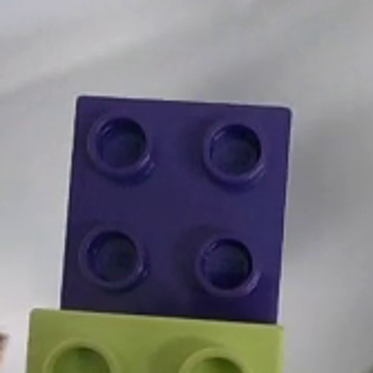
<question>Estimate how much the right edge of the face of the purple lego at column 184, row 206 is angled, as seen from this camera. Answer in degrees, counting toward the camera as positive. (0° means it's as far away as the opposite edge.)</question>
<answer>1</answer>
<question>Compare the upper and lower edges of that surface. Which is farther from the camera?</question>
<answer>The upper edge.</answer>
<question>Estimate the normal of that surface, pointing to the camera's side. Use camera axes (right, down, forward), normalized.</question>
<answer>[-0.02, -0.25, -0.97]</answer>
